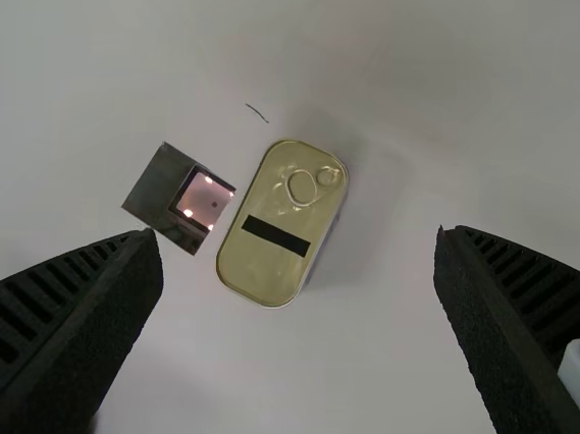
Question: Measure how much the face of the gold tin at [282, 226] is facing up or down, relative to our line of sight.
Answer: 4 degrees up

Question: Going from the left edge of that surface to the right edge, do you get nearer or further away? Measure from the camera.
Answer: nearer

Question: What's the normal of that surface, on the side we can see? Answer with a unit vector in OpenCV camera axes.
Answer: x=-0.18, y=-0.10, z=-0.98

